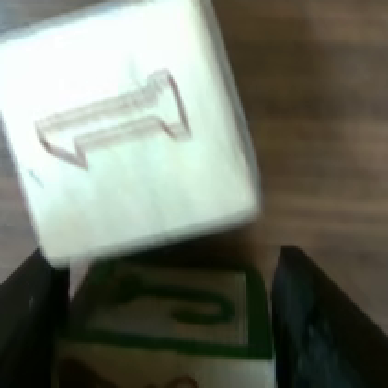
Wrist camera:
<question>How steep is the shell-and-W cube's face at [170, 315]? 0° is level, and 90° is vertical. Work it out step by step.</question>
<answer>Normal (right, down, forward): [0.05, -0.97, -0.25]
Up: [-0.07, 0.28, -0.96]
Result: 88°</answer>
